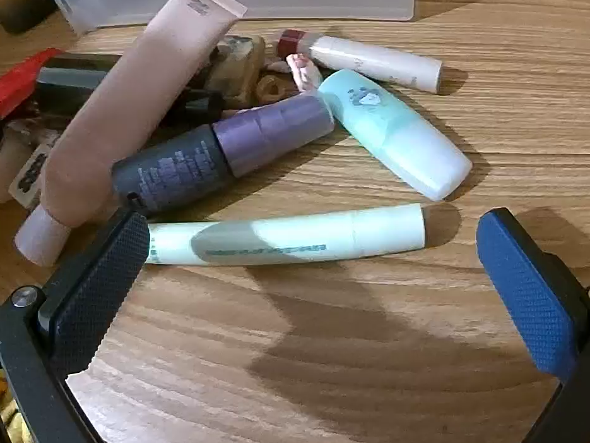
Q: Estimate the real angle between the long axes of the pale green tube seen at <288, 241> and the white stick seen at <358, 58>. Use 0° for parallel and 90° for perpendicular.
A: 30 deg
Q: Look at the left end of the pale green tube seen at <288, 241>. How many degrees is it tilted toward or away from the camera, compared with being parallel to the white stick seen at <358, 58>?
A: Toward by 7 deg
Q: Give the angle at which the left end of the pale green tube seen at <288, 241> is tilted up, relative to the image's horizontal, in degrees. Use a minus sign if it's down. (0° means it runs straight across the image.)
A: -4
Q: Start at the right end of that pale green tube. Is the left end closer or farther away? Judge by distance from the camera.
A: Farther away
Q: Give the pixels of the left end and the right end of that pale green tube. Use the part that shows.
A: <145, 246> and <429, 224>
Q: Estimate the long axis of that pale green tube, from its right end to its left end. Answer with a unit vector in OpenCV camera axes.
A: (-0.98, 0.09, 0.19)
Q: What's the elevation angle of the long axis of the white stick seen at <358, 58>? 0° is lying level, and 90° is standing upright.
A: 2 deg
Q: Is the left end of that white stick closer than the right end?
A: No
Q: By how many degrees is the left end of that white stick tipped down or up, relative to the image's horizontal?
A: Up by 14 deg
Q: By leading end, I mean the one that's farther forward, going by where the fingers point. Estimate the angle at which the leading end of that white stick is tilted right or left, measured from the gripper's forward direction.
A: Left by 62 deg
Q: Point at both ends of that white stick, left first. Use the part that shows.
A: <274, 38> and <441, 80>
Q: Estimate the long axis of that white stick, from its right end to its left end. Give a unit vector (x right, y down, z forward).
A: (-0.85, -0.39, 0.35)
